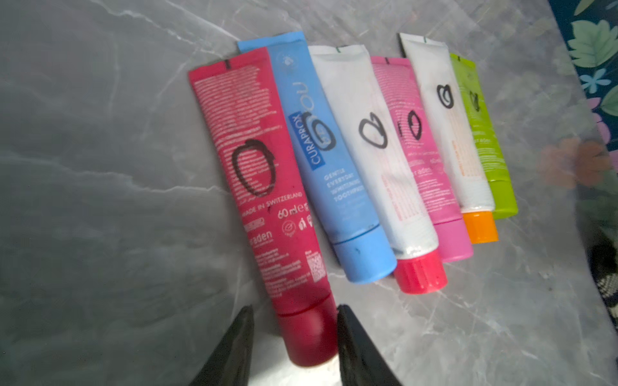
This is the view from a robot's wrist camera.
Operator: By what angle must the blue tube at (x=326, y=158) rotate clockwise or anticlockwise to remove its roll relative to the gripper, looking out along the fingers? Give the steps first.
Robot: Ends: upper (x=271, y=21); lower (x=374, y=280)
Axis, lower to upper (right, down, forward): x=-0.37, y=-0.92, z=0.16
Fingers: x=-0.04, y=-0.45, z=0.89
Result: turn it 26 deg clockwise
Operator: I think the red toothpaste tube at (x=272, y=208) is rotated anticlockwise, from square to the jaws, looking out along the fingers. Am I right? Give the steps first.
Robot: Ends: upper (x=224, y=57); lower (x=322, y=362)
Axis, lower to upper (right, down, forward): x=-0.34, y=-0.93, z=0.12
Fingers: x=-0.04, y=-0.45, z=0.89
Result: yes
